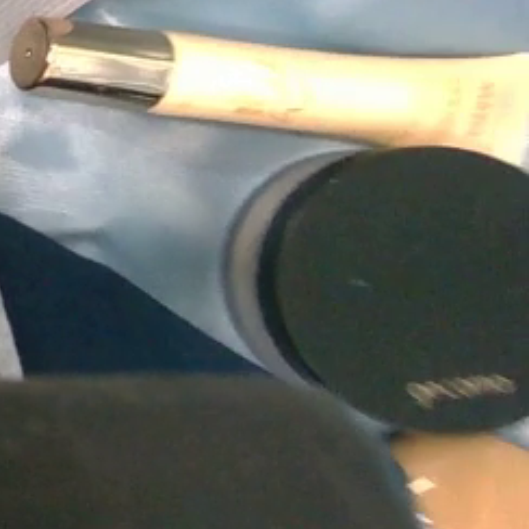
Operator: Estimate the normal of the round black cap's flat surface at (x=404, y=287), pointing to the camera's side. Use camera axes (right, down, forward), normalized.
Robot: x=0.41, y=0.07, z=-0.91
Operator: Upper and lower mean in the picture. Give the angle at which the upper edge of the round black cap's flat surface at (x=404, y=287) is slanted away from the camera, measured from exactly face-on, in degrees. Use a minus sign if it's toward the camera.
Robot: -5
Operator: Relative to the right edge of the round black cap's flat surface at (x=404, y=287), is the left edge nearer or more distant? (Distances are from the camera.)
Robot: Nearer
